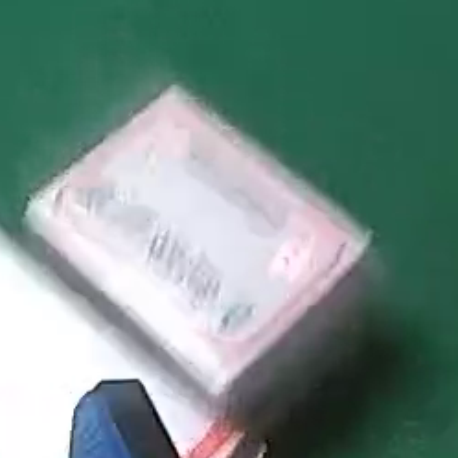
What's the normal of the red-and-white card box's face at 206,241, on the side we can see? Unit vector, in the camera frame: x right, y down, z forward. (0.02, -0.52, -0.85)
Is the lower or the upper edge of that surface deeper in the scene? upper
